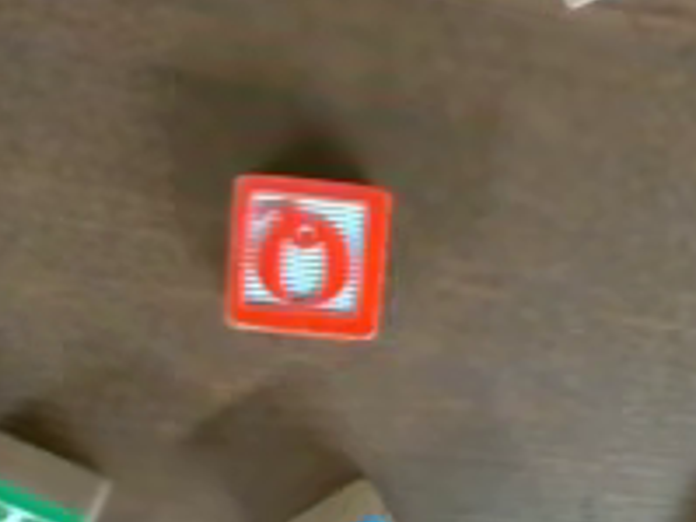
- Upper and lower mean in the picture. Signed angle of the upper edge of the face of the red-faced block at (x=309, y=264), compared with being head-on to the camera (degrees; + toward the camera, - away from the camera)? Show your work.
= Normal (right, down, forward): [0.06, 0.08, -0.99]
Result: 5
